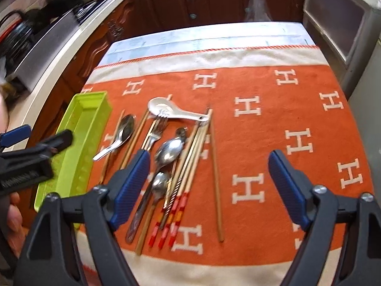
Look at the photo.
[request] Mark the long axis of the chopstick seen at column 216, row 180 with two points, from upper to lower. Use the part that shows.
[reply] column 210, row 117 and column 221, row 242
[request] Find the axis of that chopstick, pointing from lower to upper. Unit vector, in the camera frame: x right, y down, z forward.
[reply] (-0.01, -0.89, 0.45)
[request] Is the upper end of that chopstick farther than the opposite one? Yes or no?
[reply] Yes
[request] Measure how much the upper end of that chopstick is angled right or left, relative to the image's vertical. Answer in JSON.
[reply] {"direction": "left", "degrees": 5}
